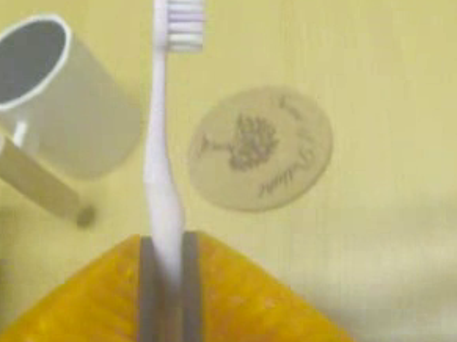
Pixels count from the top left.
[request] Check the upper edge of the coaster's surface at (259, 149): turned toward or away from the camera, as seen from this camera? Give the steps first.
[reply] Normal (right, down, forward): [-0.30, -0.42, -0.86]
Result: away
